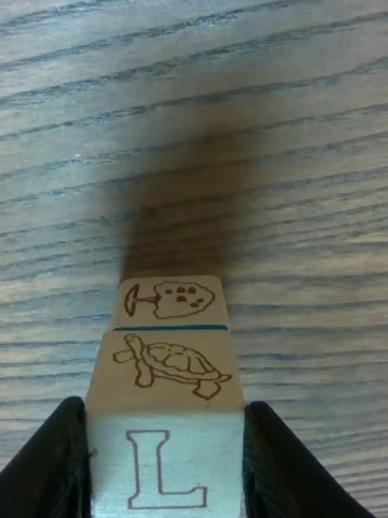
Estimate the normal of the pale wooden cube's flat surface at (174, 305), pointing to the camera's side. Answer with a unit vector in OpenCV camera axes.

x=-0.02, y=-0.92, z=-0.40

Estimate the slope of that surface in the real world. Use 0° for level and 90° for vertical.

87°

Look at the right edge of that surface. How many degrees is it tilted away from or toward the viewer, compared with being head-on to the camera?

4° toward

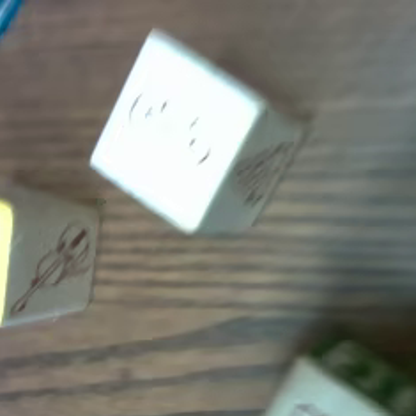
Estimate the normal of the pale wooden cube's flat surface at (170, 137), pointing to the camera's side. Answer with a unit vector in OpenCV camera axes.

x=-0.45, y=0.02, z=-0.89

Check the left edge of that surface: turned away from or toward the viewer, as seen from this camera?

away

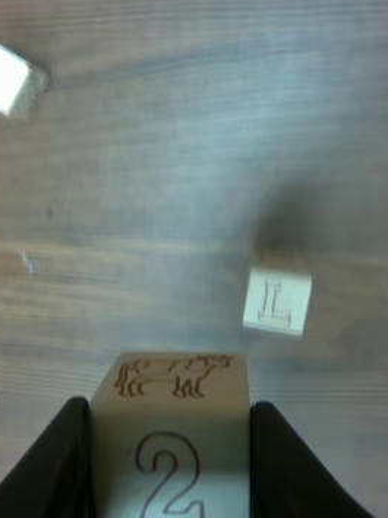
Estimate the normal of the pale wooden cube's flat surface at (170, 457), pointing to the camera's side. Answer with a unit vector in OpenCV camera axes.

x=-0.01, y=-0.08, z=-1.00

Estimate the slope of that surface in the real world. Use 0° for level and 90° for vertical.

17°

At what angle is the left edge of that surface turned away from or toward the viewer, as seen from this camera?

4° away

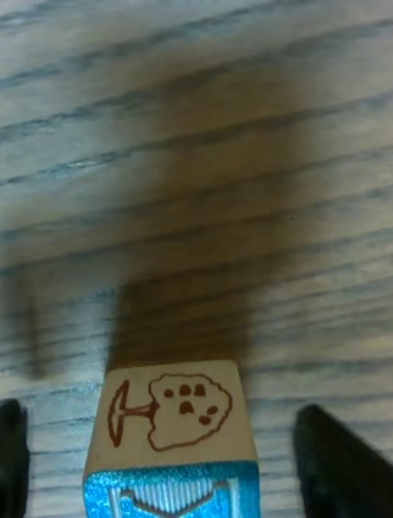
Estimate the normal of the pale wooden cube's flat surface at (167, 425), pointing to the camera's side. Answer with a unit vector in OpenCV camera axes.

x=-0.07, y=-0.88, z=-0.47

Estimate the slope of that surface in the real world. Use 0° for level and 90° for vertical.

83°

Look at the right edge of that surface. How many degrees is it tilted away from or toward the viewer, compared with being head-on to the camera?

8° toward

